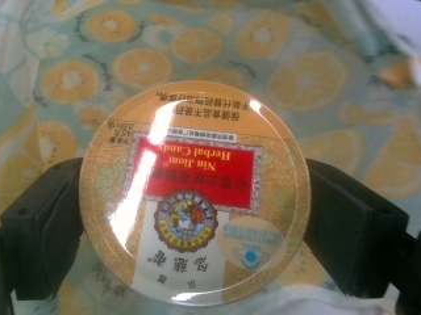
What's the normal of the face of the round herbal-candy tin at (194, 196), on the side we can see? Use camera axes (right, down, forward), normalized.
x=0.11, y=-0.24, z=-0.96
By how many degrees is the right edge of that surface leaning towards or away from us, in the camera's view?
away by 4 degrees
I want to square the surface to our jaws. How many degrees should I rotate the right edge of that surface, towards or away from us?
turn it away from us by 3 degrees
